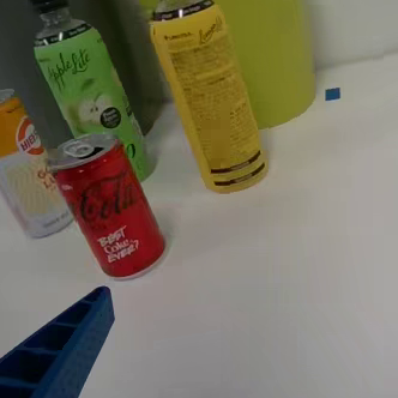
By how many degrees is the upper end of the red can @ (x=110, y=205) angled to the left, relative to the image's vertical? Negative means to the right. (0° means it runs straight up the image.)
23
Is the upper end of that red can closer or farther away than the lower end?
Closer
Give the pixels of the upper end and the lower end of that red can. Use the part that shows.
(x=80, y=136) and (x=139, y=273)
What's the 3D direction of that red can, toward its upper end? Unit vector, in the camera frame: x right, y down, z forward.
[-0.29, -0.85, -0.44]
